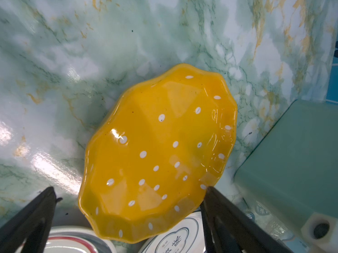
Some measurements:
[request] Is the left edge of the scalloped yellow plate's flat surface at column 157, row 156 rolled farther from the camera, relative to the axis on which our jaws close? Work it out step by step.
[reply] Normal (right, down, forward): x=0.60, y=0.41, z=-0.68
Line between the fingertips: x=0.97, y=-0.02, z=0.26
Result: no
